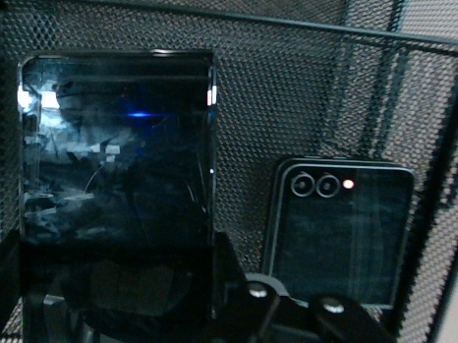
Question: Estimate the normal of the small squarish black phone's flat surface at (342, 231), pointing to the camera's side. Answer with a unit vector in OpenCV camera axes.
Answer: (0.27, 0.32, -0.91)

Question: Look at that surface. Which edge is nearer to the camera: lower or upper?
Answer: Upper.

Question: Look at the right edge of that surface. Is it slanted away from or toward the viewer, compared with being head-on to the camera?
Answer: Away.

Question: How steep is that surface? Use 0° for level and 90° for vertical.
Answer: 3°.

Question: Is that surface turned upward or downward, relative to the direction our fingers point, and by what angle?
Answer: 3° down.

